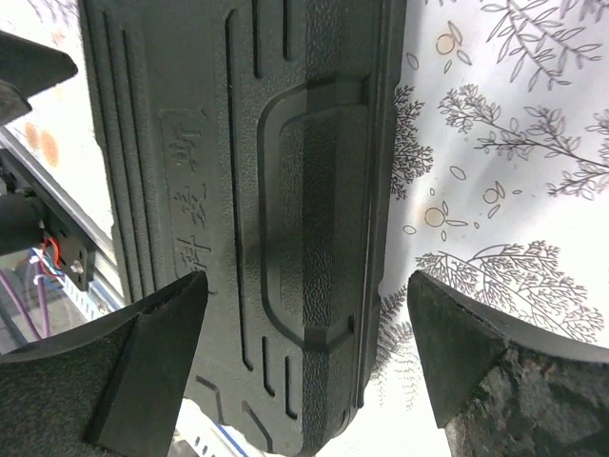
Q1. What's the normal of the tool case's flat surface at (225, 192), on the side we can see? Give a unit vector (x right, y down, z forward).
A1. [-0.59, 0.25, -0.77]

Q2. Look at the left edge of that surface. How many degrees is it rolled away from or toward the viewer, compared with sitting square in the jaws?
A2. 35° away from the viewer

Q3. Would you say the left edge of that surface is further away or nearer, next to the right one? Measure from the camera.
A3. further away

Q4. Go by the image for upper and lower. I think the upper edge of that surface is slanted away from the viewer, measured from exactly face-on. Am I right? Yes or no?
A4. no

